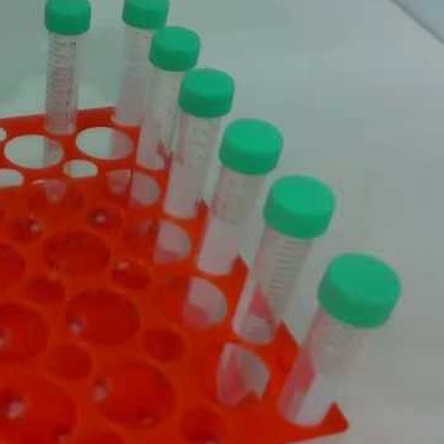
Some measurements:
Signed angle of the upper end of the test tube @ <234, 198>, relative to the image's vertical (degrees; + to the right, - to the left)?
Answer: 18
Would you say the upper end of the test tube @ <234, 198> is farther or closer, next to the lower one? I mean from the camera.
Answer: Closer.
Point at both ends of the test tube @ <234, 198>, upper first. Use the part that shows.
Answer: <260, 120> and <210, 274>
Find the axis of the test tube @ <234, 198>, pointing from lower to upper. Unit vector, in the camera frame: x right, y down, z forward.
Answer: (0.21, -0.69, -0.70)
